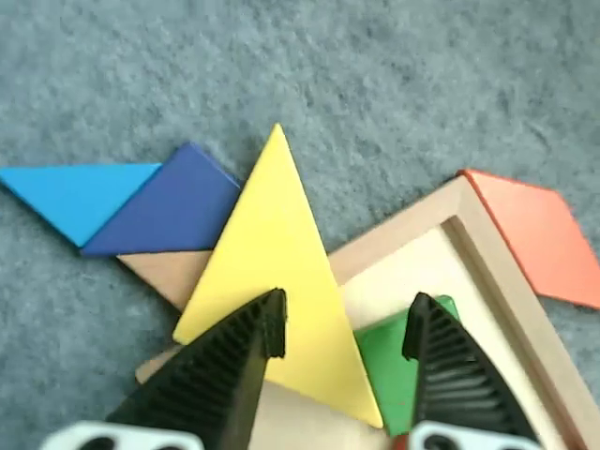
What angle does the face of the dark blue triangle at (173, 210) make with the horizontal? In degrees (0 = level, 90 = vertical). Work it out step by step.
Normal (right, down, forward): [0.10, 0.00, -1.00]
Up: [0.09, -0.01, -1.00]
Result: 1 degree
